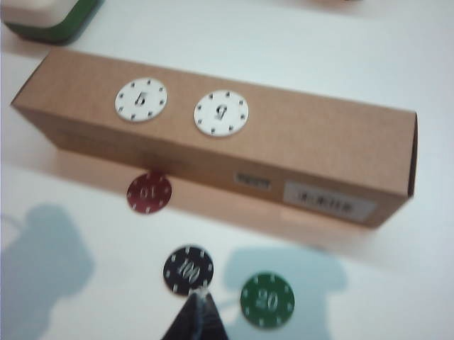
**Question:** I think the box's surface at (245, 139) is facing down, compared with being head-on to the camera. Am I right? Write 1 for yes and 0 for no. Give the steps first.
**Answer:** Normal (right, down, forward): x=-0.12, y=-0.42, z=-0.90
Result: 0

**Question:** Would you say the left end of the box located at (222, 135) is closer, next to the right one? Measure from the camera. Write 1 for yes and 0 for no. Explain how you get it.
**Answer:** Ends: left (15, 86); right (417, 180)
Axis, right to left (right, down, forward): x=-0.94, y=-0.24, z=0.23
Result: 0

